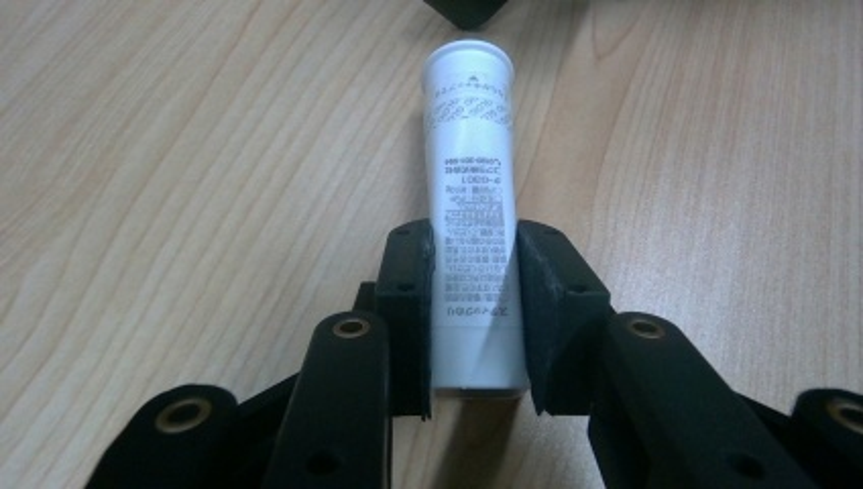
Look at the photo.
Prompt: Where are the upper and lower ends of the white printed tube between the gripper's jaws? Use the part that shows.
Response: 463,41 and 479,396

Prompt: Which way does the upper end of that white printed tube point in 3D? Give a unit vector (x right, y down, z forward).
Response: x=-0.01, y=-0.95, z=0.32

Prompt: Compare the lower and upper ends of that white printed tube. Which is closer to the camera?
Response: The lower end

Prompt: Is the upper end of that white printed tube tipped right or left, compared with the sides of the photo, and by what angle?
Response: 2 degrees left

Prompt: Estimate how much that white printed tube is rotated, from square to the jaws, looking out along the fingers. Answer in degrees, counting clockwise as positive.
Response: -1

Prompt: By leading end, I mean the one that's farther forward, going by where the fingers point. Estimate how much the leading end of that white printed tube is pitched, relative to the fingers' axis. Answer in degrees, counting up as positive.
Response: 54

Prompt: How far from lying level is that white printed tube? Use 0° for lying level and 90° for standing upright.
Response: 6 degrees

